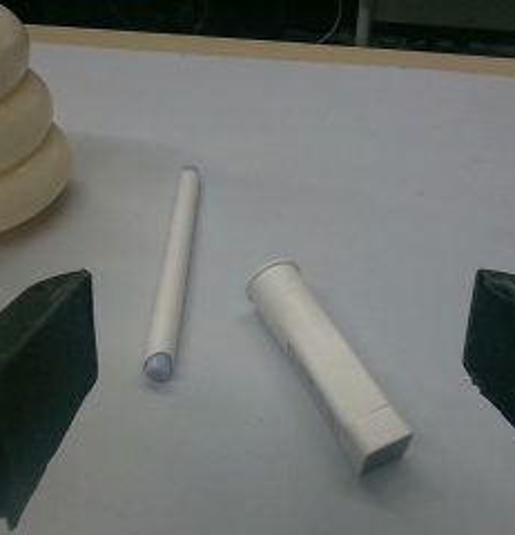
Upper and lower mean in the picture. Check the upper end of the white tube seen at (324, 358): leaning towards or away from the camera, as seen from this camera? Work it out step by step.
Ends: upper (262, 267); lower (393, 459)
Axis, lower to upper (right, down, forward): x=-0.43, y=-0.63, z=0.65
Result: Away from the camera.
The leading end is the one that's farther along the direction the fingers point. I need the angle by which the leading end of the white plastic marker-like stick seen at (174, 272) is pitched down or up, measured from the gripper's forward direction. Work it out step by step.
Ends: upper (191, 166); lower (156, 380)
Axis, lower to upper (right, down, forward): x=-0.01, y=-0.70, z=0.71
Fingers: x=-0.05, y=-0.30, z=0.95
Result: Up by 27 degrees.
